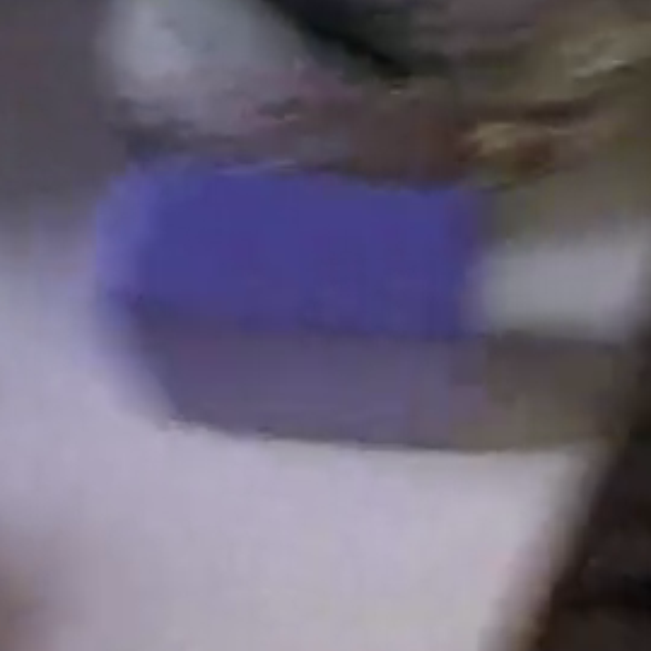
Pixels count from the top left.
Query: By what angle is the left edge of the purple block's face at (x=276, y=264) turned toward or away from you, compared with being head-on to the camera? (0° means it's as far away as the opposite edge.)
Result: 7 degrees away
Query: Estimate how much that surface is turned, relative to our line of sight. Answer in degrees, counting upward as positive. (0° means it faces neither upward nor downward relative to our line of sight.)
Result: 25
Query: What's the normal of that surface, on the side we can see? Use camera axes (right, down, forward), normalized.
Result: (-0.09, -0.38, -0.92)
